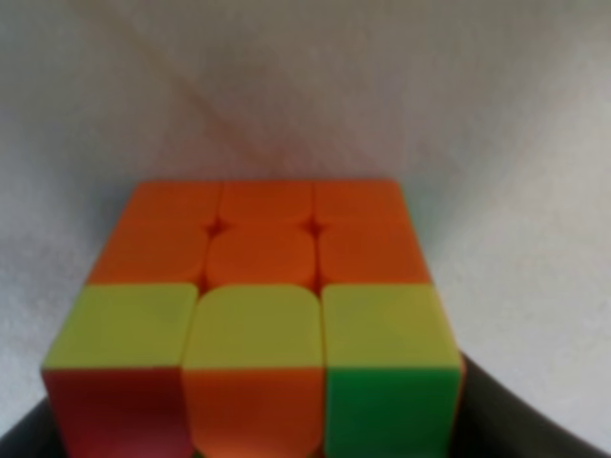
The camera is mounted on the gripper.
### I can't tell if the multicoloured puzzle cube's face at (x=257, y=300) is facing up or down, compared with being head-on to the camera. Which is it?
Up.

